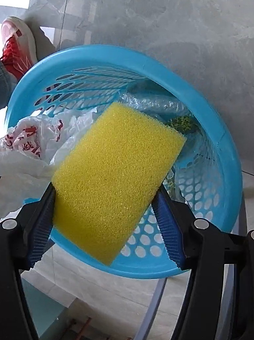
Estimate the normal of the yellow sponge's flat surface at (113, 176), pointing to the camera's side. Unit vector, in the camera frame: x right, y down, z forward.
[0.01, -0.32, -0.95]

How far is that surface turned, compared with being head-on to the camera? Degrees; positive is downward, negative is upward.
-17

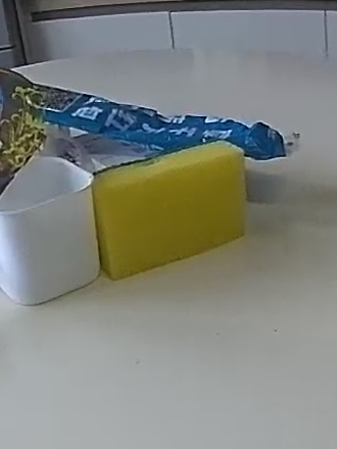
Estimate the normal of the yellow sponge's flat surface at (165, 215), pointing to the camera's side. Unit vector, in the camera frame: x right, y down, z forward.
[0.43, 0.28, -0.86]

